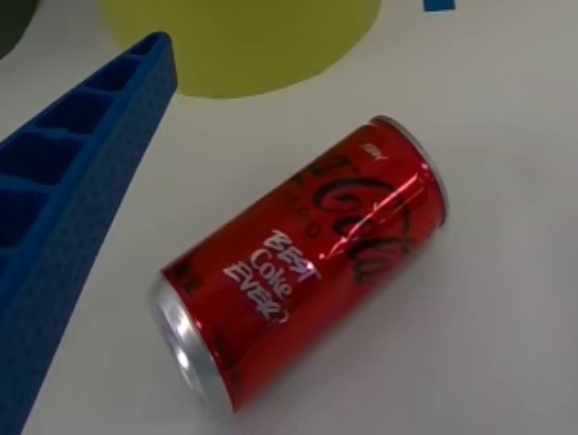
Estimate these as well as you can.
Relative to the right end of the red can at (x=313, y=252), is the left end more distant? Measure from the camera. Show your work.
Ends: left (x=178, y=366); right (x=427, y=155)
Axis, right to left (right, down, forward): x=-0.79, y=0.56, z=-0.26
Result: No.
